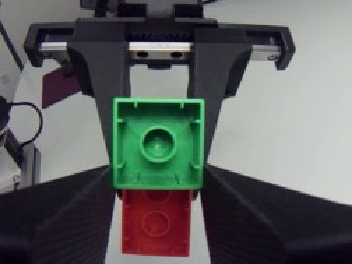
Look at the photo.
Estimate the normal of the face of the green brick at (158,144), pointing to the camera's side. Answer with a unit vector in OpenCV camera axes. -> [0.07, 0.05, -1.00]
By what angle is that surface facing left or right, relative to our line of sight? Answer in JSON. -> {"direction": "right", "degrees": 1}
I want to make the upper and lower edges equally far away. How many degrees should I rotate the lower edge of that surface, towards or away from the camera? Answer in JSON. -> {"turn": "towards", "degrees": 5}
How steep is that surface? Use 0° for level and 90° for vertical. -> 58 degrees
